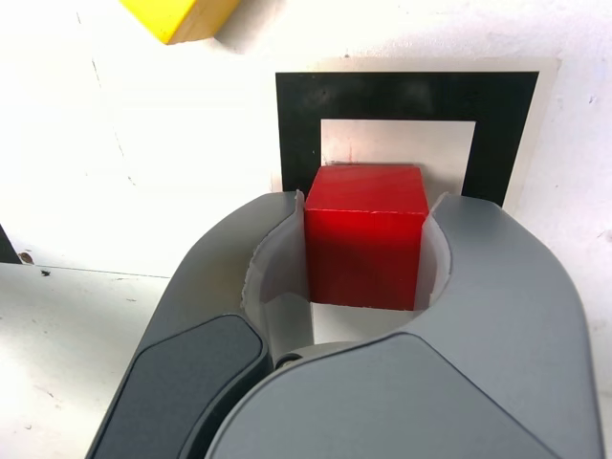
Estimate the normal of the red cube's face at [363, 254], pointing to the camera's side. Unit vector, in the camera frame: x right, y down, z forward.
(-0.21, 0.39, -0.90)
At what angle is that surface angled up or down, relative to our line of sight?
27° down.
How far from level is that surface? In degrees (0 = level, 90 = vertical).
8°.
